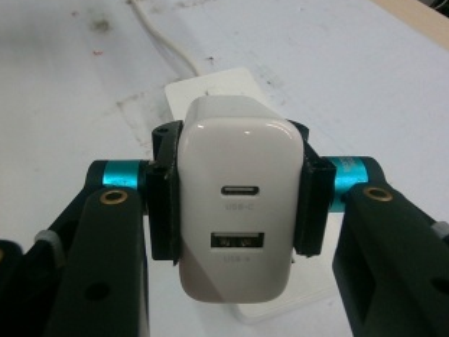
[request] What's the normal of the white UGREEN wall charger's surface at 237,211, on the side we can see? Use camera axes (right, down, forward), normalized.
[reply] x=0.05, y=0.28, z=-0.96
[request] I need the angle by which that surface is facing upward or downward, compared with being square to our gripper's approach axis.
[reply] 3° up.
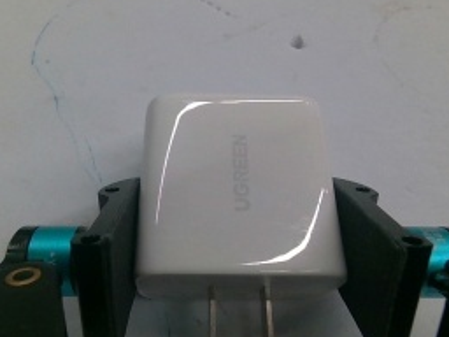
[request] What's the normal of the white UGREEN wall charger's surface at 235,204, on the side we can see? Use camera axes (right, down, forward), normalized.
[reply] x=0.06, y=-0.49, z=-0.87
